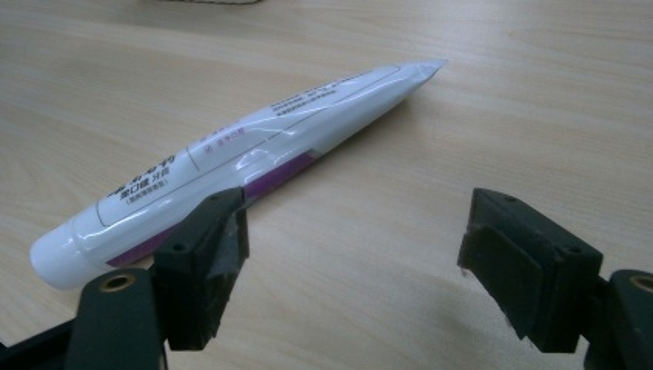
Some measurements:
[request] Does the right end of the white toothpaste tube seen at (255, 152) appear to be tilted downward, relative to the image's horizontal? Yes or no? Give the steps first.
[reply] Ends: right (441, 56); left (32, 267)
Result: no
